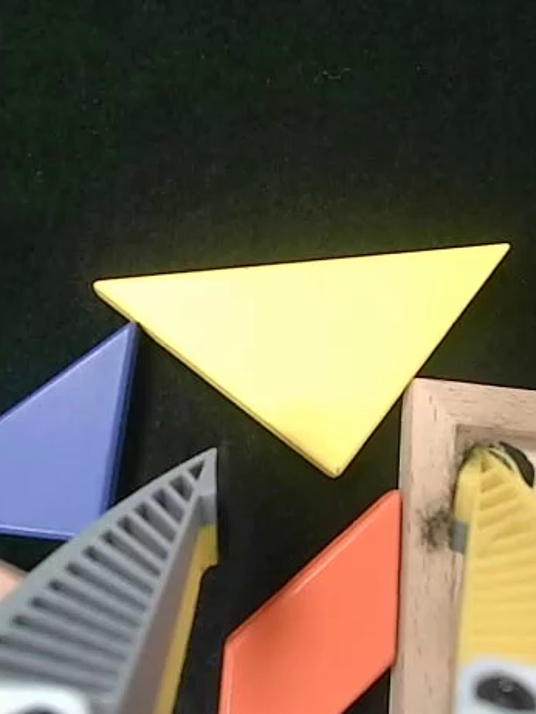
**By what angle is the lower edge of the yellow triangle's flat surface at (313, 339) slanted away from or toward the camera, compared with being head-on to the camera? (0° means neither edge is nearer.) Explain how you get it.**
Normal (right, down, forward): [0.06, -0.24, -0.97]
Result: 15° toward the camera

